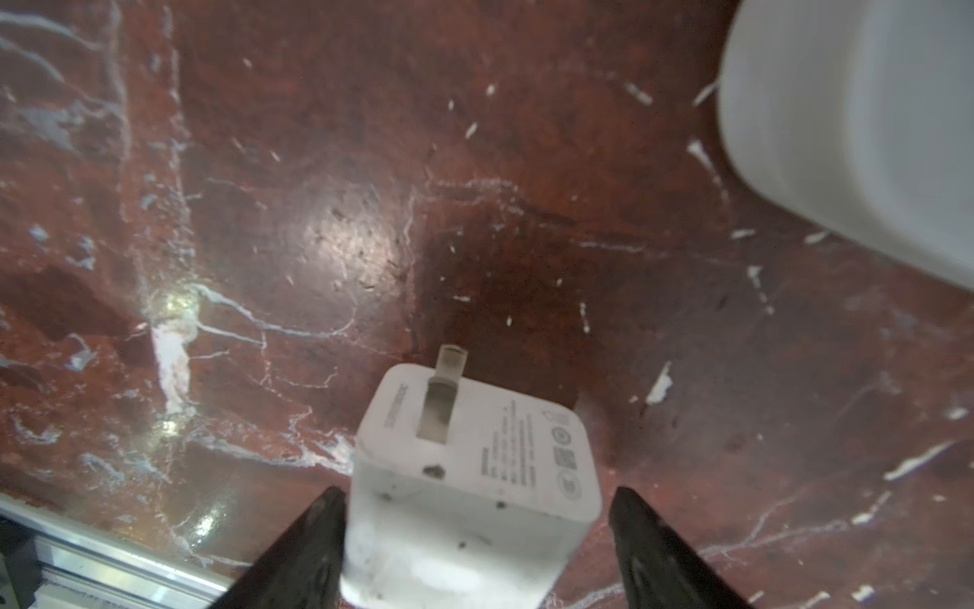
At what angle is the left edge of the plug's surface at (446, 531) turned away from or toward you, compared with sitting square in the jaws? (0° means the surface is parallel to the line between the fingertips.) 4 deg away
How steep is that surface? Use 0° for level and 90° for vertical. 6 deg
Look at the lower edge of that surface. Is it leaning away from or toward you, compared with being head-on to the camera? away
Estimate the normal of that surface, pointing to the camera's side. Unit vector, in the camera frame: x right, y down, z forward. (-0.02, 0.36, -0.93)
